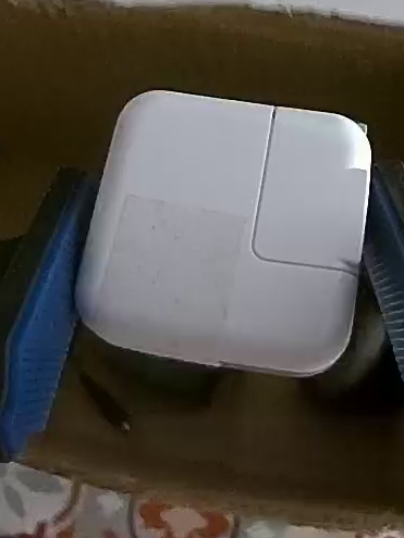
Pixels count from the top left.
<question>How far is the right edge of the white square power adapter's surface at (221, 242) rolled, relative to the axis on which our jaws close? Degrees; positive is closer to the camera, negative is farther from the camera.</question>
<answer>0</answer>
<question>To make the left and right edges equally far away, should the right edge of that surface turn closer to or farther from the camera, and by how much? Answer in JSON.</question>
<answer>{"turn": "farther", "degrees": 1}</answer>
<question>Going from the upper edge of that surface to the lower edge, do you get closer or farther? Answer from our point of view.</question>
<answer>closer</answer>
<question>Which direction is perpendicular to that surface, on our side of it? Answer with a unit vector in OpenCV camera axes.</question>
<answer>(-0.04, -0.17, -0.99)</answer>
